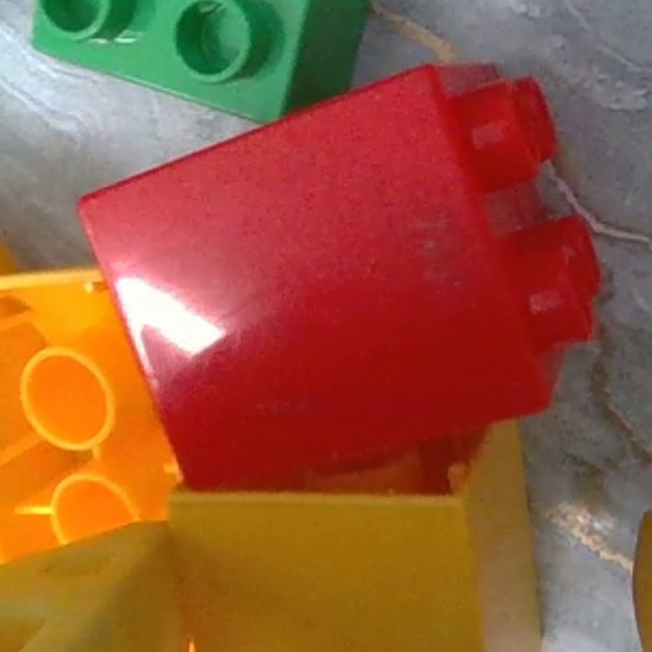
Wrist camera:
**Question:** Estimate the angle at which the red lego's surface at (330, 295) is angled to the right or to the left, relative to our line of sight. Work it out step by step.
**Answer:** Normal (right, down, forward): x=-0.34, y=0.31, z=-0.89
Result: To the left by 20°

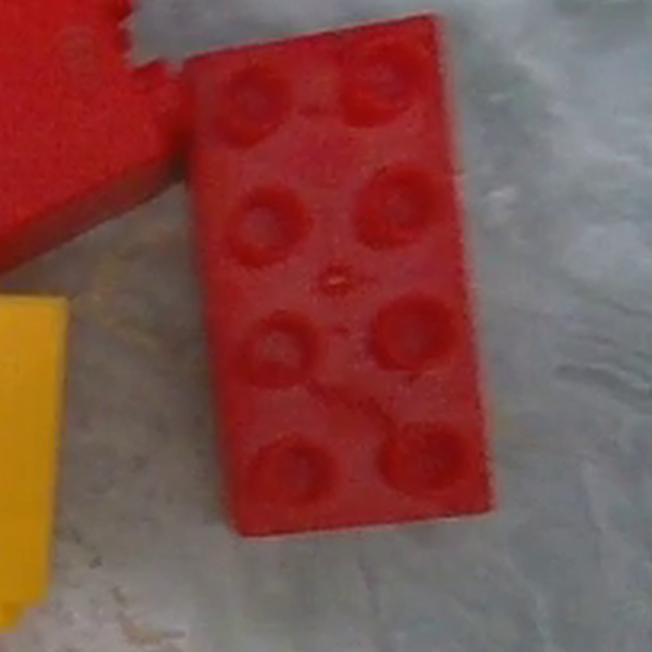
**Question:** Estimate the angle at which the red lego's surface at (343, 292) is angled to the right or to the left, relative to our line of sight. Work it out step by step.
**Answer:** Normal (right, down, forward): x=0.21, y=-0.08, z=-0.97
Result: To the right by 13°

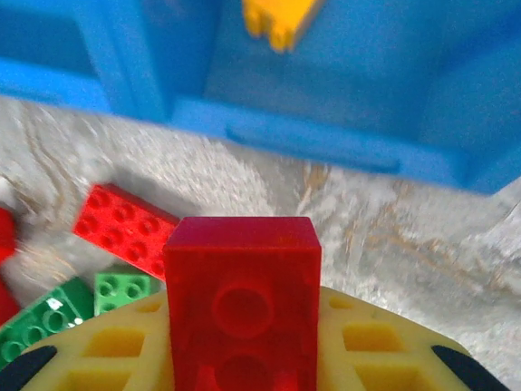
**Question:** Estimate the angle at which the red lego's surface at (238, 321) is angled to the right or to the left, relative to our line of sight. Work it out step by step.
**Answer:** Normal (right, down, forward): x=0.01, y=0.19, z=-0.98
Result: To the left by 4°

